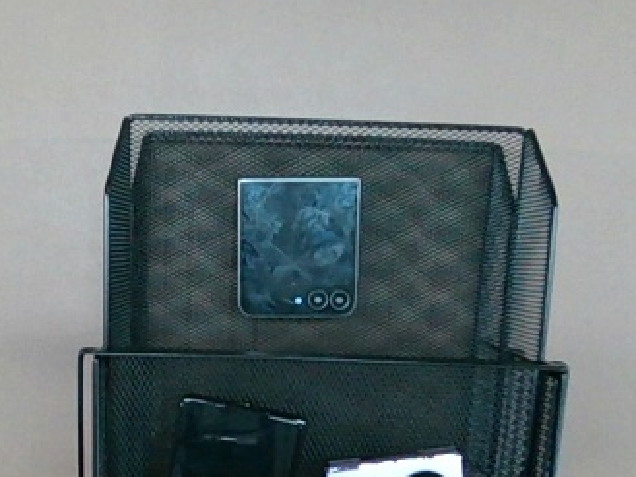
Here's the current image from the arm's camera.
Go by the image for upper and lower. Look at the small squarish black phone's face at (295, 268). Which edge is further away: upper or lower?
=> the lower edge
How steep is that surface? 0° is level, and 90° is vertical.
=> 22 degrees
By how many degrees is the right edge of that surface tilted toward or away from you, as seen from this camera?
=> away from me by 5 degrees
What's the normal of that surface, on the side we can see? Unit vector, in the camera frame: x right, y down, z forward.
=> [0.11, 0.35, -0.93]
